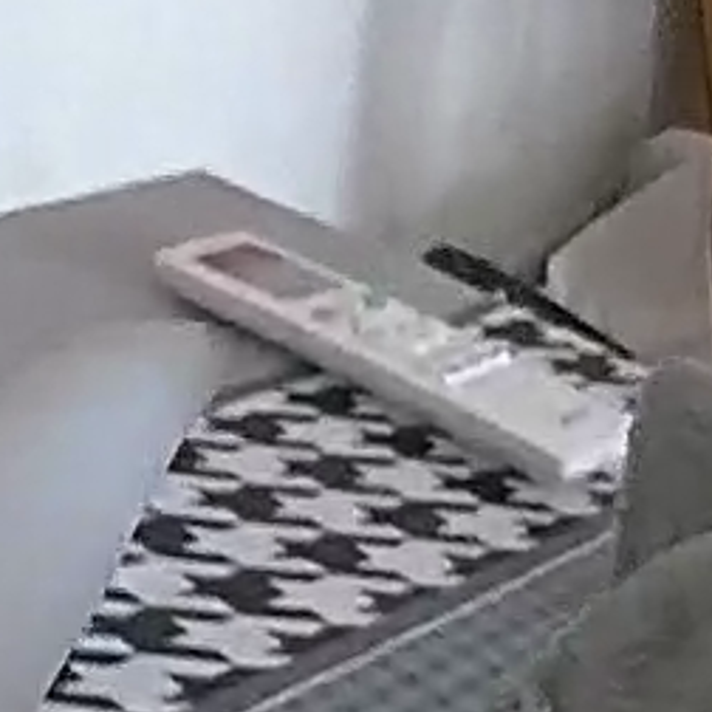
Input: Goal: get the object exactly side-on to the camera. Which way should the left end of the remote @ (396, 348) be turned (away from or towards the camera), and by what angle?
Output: Turn it 32 degrees towards the camera
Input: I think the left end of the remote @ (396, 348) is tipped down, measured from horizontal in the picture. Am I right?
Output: Nope
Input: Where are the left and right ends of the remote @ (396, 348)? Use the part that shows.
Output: (164, 240) and (625, 459)
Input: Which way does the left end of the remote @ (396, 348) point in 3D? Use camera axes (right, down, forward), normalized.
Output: [-0.76, -0.36, 0.54]
